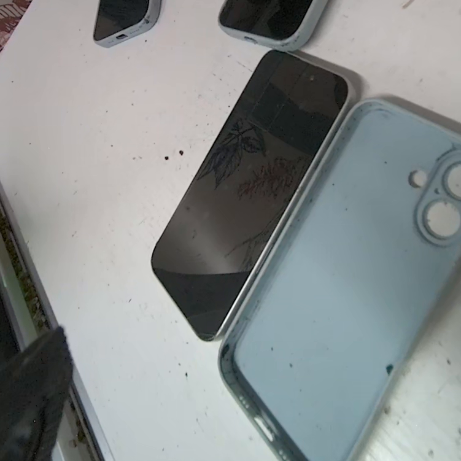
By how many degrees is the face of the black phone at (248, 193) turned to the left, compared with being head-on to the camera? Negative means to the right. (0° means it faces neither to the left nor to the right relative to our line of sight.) 36
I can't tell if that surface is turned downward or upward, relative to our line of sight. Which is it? Up.
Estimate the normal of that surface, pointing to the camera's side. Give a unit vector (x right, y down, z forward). x=-0.61, y=-0.12, z=-0.78
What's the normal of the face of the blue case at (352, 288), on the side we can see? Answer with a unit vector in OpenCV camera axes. x=-0.59, y=-0.13, z=-0.80
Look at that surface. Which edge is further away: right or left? Left.
